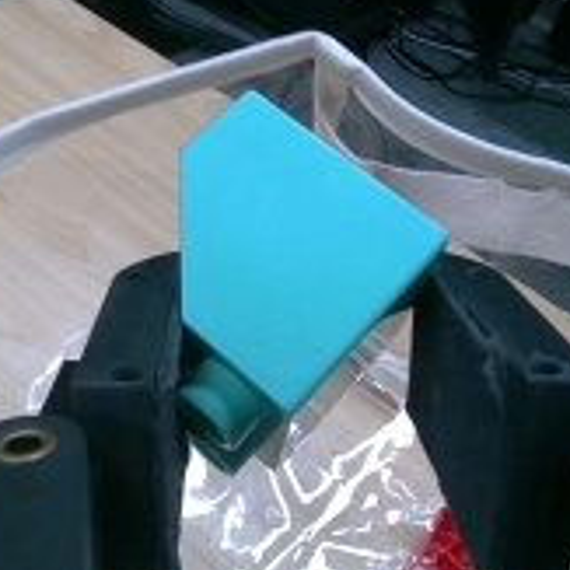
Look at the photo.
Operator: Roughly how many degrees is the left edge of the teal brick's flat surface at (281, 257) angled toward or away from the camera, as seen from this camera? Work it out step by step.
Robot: Normal (right, down, forward): [0.04, -0.44, -0.90]
Result: 2° toward the camera
